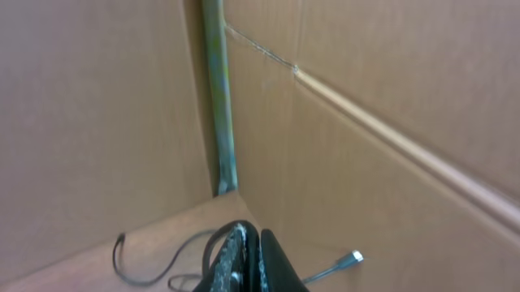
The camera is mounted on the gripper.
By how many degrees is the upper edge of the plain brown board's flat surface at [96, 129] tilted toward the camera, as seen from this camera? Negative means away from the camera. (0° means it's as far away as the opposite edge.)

32

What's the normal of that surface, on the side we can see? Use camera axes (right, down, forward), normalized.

x=0.48, y=0.57, z=-0.67

